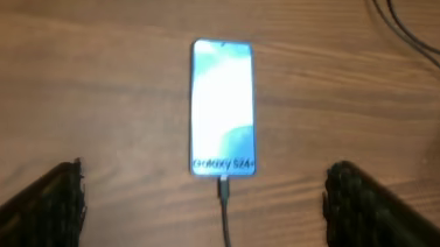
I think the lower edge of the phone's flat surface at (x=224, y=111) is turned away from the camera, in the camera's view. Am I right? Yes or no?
no
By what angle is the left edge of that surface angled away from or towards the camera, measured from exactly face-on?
16° towards
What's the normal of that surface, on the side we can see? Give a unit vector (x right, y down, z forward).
[0.27, -0.11, -0.96]
